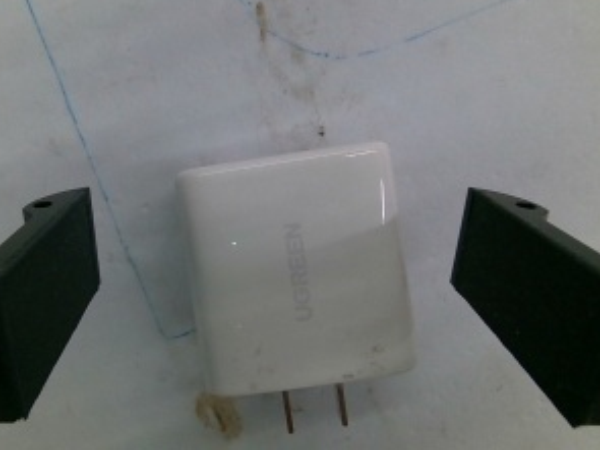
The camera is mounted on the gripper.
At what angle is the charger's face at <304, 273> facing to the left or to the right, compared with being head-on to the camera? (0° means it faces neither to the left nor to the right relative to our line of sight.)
7 degrees right
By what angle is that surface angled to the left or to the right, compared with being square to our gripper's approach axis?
2 degrees left
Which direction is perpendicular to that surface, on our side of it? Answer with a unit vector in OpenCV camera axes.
x=0.11, y=0.05, z=-0.99
